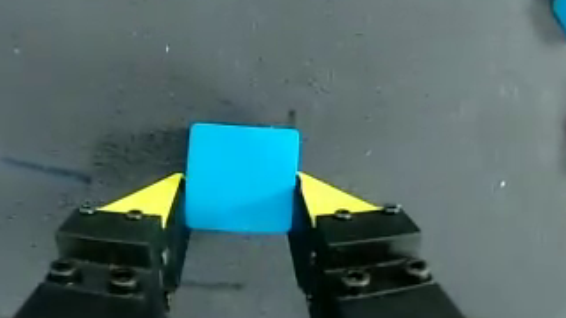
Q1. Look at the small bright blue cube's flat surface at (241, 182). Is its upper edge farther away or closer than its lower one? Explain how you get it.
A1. Normal (right, down, forward): (0.17, 0.14, -0.97)
Result: Closer

